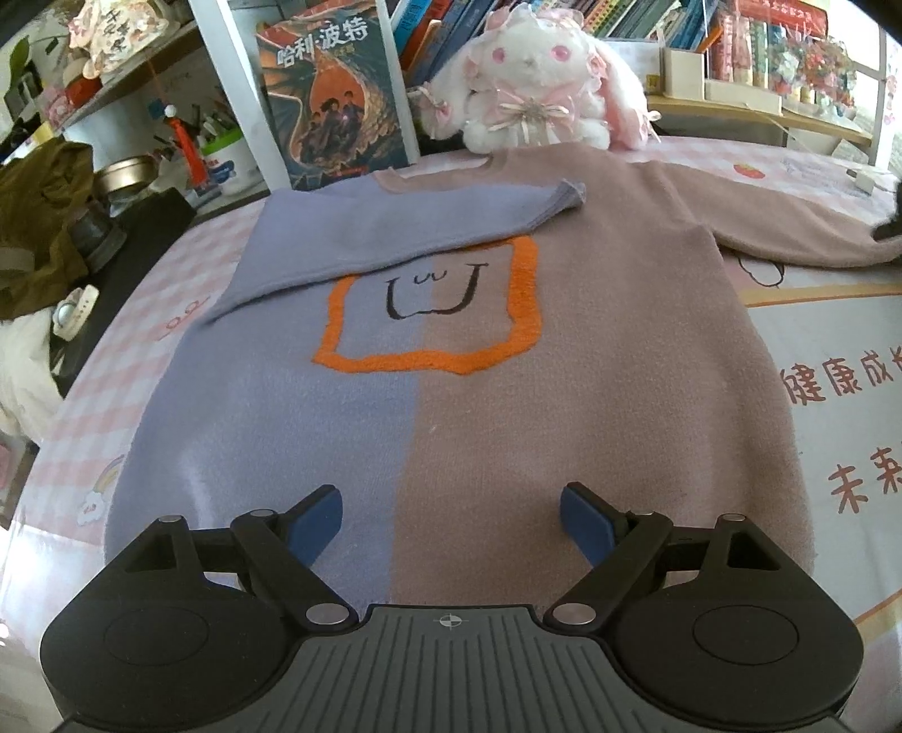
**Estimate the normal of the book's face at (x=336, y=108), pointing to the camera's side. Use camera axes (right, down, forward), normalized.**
(-0.29, 0.57, -0.77)

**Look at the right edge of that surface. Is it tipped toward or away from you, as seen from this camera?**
toward

